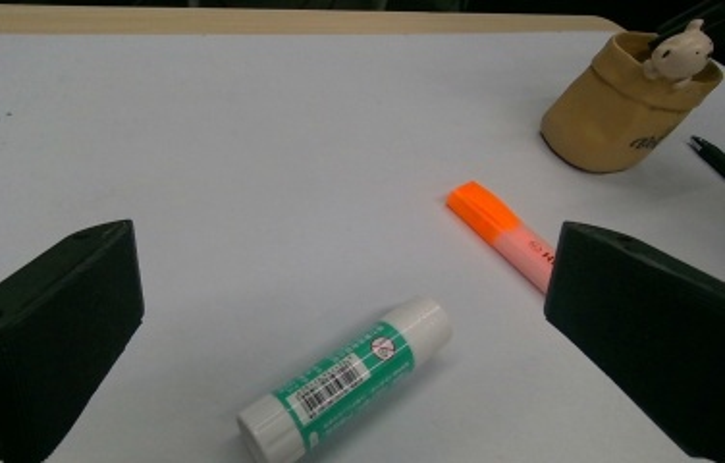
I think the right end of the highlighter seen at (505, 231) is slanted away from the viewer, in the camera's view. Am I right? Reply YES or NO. NO
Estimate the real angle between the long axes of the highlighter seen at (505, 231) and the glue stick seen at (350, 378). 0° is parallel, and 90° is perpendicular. 86 deg
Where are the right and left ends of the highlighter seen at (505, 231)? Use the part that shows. (558, 280) and (457, 186)
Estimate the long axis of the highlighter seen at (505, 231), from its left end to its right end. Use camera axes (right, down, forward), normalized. x=0.58, y=0.69, z=-0.42
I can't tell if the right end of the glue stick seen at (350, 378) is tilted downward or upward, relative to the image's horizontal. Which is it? upward
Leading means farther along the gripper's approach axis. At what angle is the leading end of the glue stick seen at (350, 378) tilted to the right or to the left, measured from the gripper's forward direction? 55 deg to the right
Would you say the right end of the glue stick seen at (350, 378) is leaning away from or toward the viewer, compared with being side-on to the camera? away from the viewer
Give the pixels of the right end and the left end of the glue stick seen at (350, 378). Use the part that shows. (444, 311) and (250, 450)
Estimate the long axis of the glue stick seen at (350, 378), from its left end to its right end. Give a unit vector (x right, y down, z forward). x=0.74, y=-0.37, z=0.56
